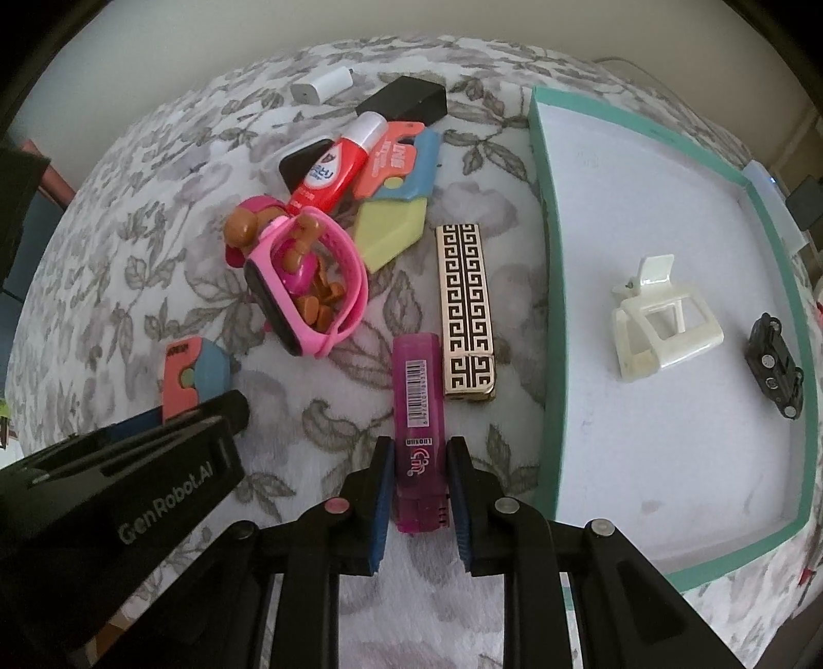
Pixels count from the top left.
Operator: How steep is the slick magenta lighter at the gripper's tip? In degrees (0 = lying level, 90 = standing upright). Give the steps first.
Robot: Ends: upper (416, 332); lower (421, 534)
Axis, lower to upper (right, down, forward): [-0.02, -0.94, 0.34]
Up: [-0.11, -0.33, -0.94]
Result: 1°
